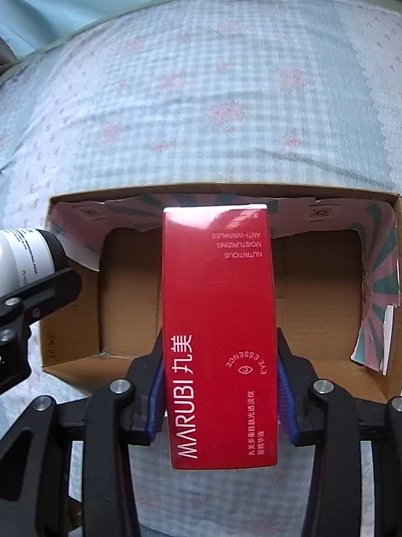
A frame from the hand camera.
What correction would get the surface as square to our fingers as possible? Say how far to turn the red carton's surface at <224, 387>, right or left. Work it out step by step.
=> Normal (right, down, forward): [-0.06, -0.19, -0.98]
Fingers: [0.06, -0.26, 0.96]
Result: 0°
